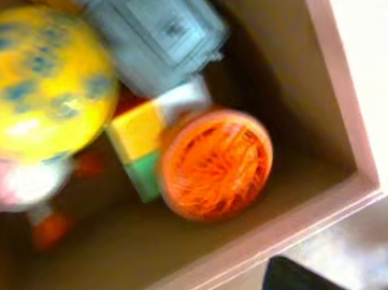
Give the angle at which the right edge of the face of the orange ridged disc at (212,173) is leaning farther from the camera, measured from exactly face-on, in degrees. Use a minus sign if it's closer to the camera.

17

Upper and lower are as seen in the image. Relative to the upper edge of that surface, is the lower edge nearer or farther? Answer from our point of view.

Farther

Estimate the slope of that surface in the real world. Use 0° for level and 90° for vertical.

15 deg

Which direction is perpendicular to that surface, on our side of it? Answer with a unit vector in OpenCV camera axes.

[0.25, 0.08, -0.96]

